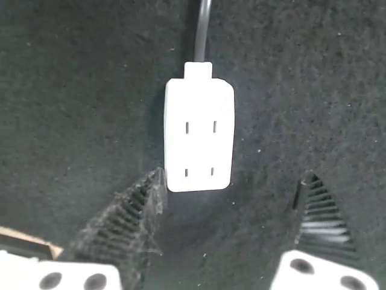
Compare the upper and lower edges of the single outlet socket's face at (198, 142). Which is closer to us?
the upper edge
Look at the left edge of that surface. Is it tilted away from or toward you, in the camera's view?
toward me
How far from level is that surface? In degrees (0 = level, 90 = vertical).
4°
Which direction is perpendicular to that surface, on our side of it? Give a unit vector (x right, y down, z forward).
x=0.14, y=0.29, z=-0.95
